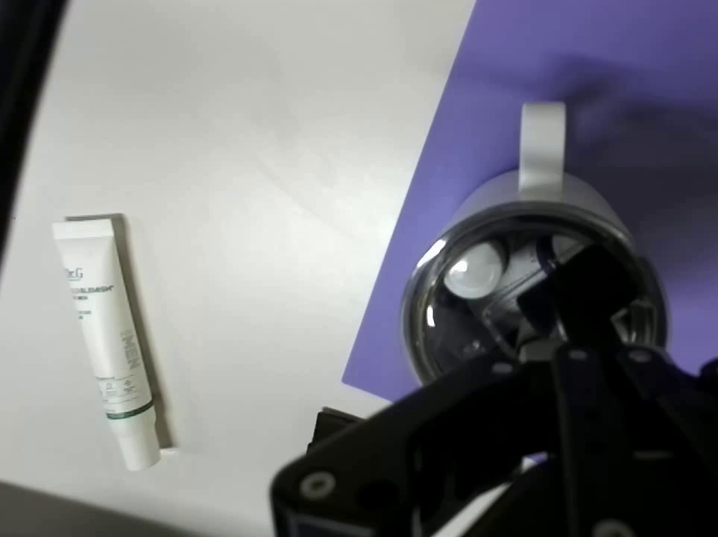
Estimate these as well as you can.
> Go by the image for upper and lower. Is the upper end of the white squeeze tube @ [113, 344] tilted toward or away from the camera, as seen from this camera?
toward the camera
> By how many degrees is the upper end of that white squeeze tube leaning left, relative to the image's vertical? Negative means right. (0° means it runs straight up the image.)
16
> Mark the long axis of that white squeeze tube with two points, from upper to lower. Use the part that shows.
[78, 220] and [148, 467]
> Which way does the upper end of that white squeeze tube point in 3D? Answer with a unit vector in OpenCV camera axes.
(-0.15, -0.97, -0.21)
